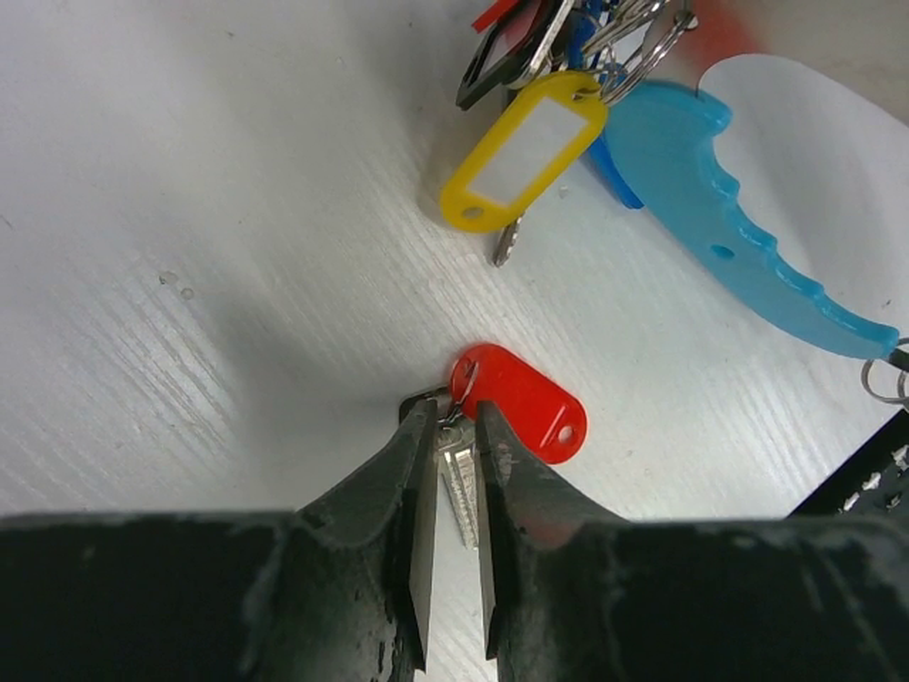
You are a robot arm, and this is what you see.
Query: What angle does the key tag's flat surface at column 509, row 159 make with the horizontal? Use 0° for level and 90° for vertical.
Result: 49 deg
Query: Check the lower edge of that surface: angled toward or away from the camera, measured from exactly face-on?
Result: away
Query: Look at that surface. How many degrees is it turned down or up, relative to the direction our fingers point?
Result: down by 8 deg
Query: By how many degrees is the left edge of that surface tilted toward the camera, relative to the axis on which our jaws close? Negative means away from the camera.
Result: 4
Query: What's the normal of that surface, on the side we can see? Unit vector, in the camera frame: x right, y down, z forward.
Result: [0.07, 0.85, -0.53]
